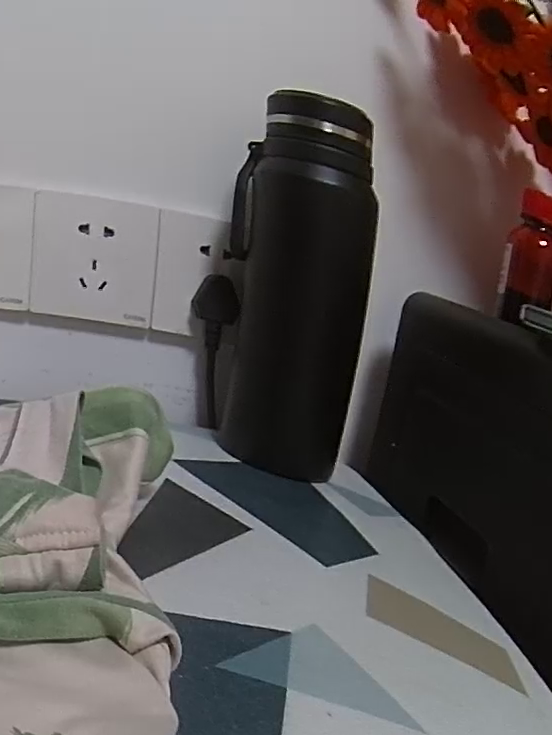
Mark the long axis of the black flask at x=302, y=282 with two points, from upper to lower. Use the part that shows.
x=302, y=91 and x=280, y=475

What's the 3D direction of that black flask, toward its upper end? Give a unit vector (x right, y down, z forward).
[0.16, -0.98, -0.11]

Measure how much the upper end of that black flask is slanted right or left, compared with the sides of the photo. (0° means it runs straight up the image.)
Right by 3°

